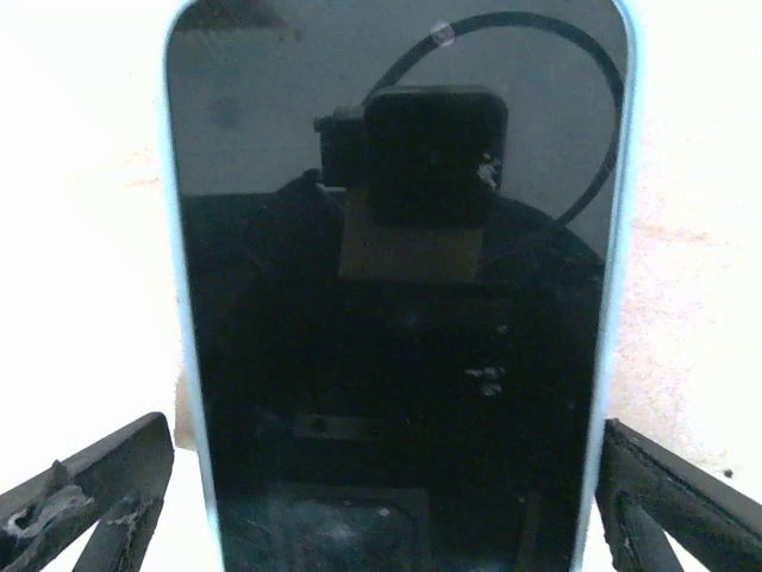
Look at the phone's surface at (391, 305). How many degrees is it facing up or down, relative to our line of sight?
15 deg down.
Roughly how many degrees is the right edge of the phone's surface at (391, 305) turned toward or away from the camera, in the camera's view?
2 deg toward.
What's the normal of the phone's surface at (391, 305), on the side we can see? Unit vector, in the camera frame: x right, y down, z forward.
(-0.06, 0.22, -0.97)
